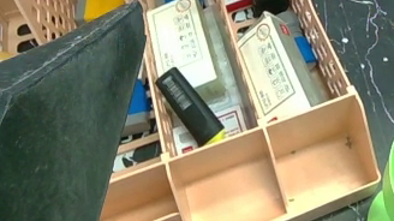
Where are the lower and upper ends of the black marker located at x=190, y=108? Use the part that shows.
x=217, y=143 and x=164, y=73
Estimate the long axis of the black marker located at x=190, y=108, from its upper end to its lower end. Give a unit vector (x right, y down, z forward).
(0.62, 0.79, -0.01)
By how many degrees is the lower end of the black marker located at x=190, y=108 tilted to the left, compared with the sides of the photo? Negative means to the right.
-37
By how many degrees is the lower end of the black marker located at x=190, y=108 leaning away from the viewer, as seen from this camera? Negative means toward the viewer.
-1
